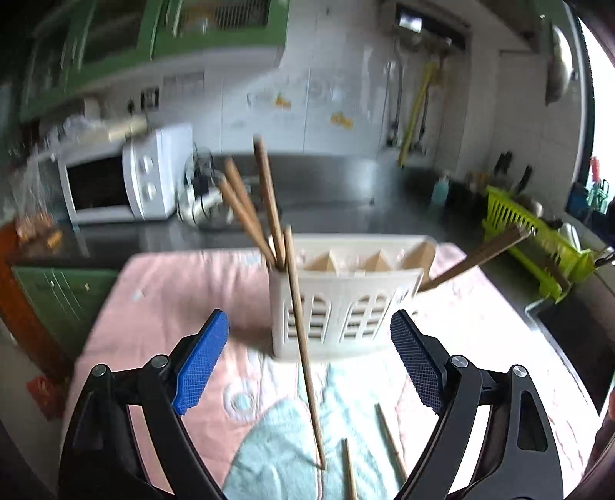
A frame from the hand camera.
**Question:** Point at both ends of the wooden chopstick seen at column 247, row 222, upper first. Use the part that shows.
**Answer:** column 219, row 179 and column 276, row 265

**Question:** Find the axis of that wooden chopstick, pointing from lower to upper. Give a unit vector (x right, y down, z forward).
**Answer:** x=-0.30, y=-0.61, z=-0.74

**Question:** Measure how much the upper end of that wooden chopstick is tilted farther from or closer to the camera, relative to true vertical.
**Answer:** Closer by 13 degrees.

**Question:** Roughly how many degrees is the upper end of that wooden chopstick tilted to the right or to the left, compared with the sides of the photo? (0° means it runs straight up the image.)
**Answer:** Left by 34 degrees.

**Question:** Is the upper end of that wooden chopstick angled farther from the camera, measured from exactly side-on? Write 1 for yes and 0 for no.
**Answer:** 0

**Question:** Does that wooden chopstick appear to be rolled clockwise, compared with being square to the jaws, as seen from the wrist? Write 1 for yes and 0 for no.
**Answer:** 0

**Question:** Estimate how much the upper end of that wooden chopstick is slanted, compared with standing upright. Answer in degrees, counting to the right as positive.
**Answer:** -26

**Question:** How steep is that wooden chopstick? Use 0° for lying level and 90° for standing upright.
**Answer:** 62 degrees.

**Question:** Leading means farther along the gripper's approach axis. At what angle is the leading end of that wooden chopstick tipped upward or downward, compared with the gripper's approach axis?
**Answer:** Down by 55 degrees.

